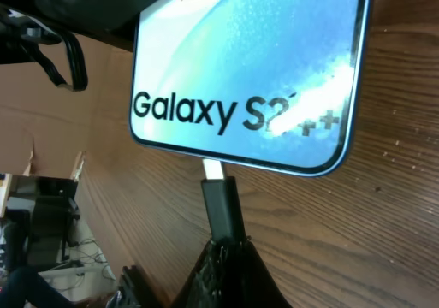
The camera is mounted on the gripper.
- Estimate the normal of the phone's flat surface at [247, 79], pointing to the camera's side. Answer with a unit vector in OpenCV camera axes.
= [-0.54, 0.02, -0.84]
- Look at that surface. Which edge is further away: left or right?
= left
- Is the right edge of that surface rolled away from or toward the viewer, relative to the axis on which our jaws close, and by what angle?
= 29° toward
